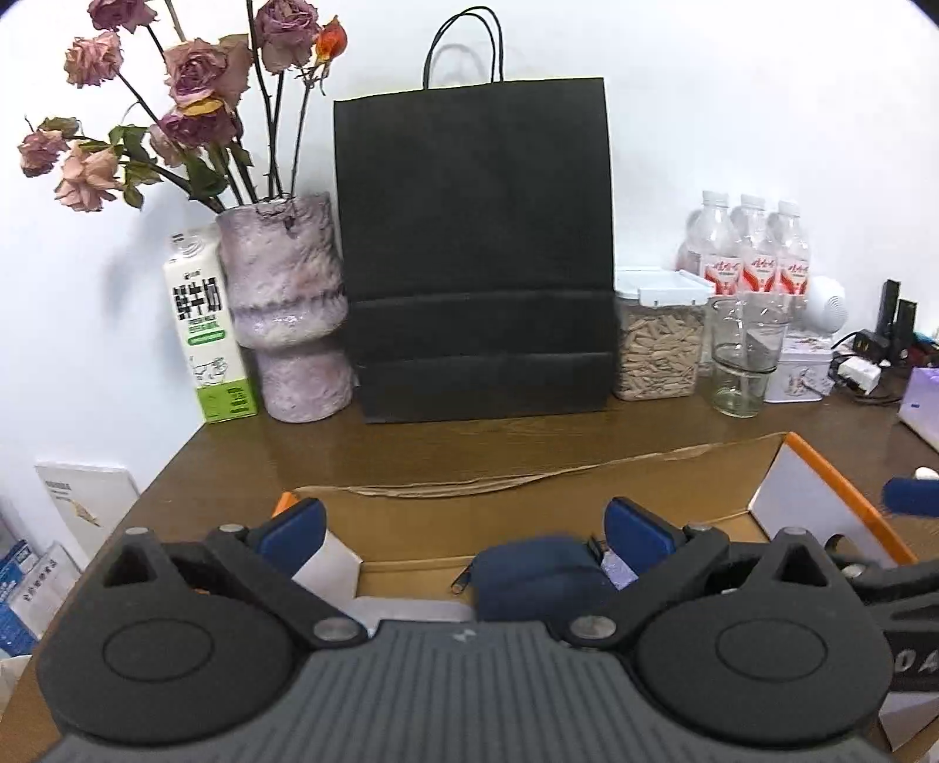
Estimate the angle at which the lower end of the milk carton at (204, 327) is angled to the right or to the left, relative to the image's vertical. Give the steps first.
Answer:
Ends: lower (231, 423); upper (186, 229)
Result: 13° right
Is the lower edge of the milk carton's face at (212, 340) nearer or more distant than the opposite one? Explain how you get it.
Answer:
Normal (right, down, forward): x=0.24, y=0.37, z=-0.90
Result: more distant
